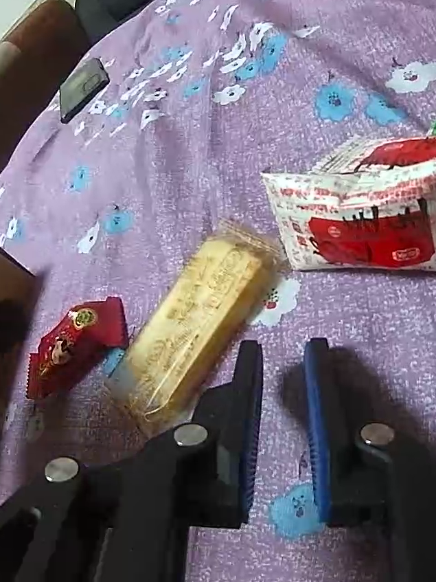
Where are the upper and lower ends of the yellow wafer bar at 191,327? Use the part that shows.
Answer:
255,231 and 129,423
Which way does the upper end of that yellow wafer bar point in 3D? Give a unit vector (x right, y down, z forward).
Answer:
(0.55, -0.83, 0.08)
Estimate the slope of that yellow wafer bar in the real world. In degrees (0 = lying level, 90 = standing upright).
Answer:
1 degree
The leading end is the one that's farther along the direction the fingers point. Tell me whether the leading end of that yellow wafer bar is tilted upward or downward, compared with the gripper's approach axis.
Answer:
Upward
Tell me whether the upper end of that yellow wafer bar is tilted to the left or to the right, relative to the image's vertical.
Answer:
To the right
